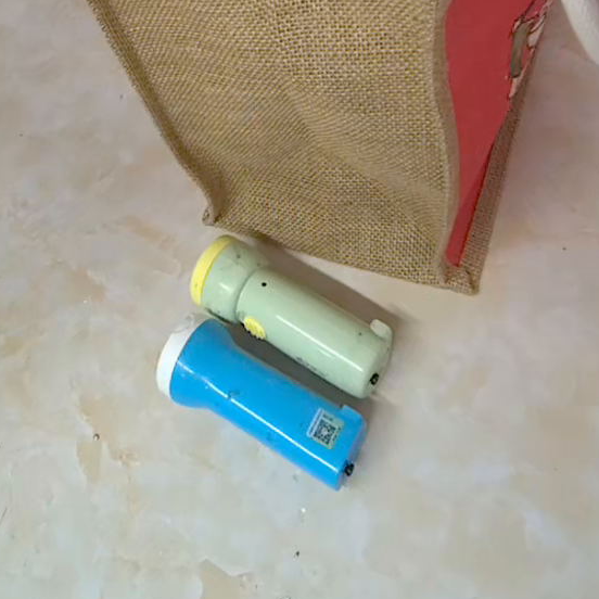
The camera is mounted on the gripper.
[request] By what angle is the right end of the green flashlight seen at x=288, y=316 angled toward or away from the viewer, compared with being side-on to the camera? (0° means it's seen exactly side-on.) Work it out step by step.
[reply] Ends: right x=380, y=375; left x=198, y=260
Axis, left to right (right, down, forward): x=0.83, y=0.46, z=-0.32
Result: toward by 19 degrees
